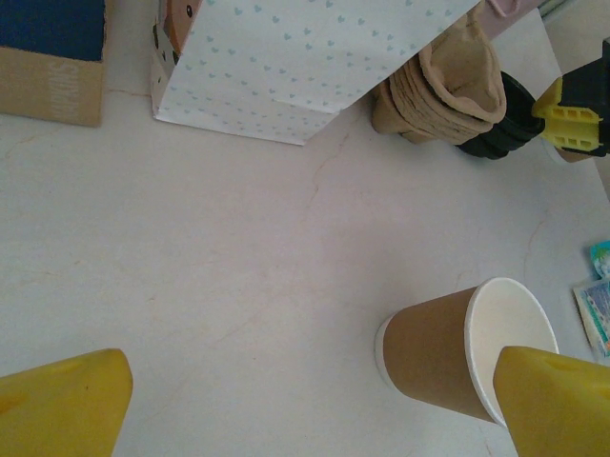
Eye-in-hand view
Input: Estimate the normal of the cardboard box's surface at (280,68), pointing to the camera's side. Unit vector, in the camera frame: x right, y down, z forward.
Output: (0.09, 0.95, -0.30)
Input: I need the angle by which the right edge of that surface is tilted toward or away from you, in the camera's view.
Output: Away by 5 degrees.
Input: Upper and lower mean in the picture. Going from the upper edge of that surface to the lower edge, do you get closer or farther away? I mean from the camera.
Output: Farther away.
